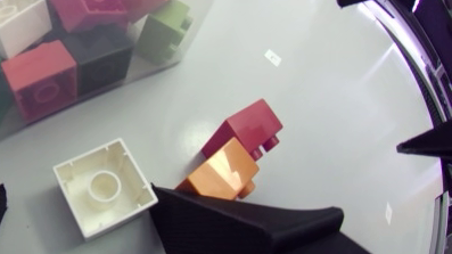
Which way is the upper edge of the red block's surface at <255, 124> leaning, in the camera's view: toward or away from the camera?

away from the camera

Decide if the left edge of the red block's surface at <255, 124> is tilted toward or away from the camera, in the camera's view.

toward the camera

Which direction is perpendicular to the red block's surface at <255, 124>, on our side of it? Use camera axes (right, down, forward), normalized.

x=0.44, y=-0.49, z=-0.75

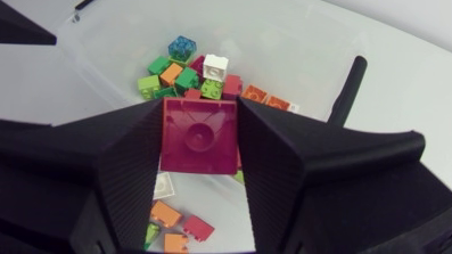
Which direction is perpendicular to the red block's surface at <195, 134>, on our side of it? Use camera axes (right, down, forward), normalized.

x=0.13, y=0.19, z=-0.97

